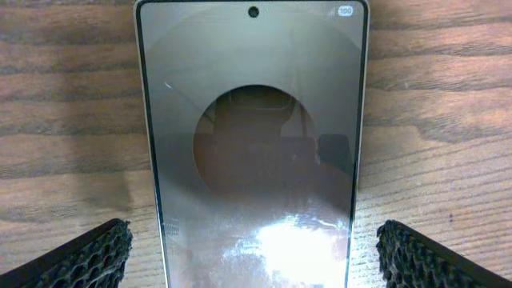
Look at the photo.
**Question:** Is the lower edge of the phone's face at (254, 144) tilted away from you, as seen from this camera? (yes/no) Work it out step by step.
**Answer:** Normal (right, down, forward): x=0.08, y=0.24, z=-0.97
Result: yes

